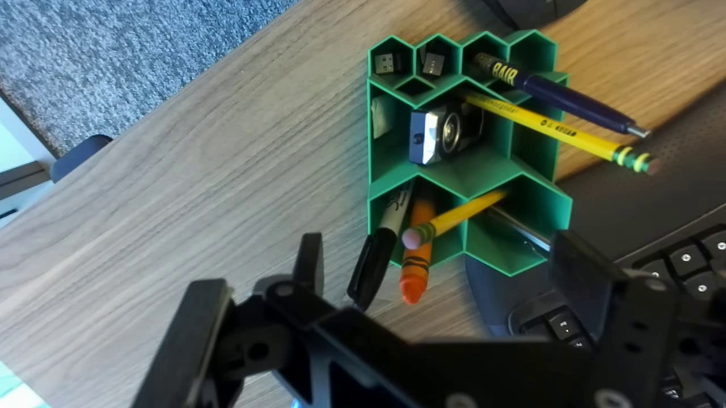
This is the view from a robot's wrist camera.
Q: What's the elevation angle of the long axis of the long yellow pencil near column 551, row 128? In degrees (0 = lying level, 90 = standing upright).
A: 61 degrees
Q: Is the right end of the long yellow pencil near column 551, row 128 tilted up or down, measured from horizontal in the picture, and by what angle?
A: 21 degrees down
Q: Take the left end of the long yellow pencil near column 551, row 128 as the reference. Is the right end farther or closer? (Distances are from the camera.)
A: closer
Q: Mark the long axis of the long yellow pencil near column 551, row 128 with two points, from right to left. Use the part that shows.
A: column 658, row 169 and column 460, row 92
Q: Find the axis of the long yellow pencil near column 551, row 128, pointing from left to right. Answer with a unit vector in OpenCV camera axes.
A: x=0.39, y=0.44, z=-0.81
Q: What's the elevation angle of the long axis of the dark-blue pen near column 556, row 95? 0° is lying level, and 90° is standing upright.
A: 60 degrees
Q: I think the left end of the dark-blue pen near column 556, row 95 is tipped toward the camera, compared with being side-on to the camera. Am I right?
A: no
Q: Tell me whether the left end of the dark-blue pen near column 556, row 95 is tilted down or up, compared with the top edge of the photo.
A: up
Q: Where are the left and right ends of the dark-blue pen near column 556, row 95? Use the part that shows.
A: column 474, row 58 and column 648, row 135
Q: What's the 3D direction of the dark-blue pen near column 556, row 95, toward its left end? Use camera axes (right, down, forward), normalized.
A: x=-0.38, y=-0.53, z=0.76
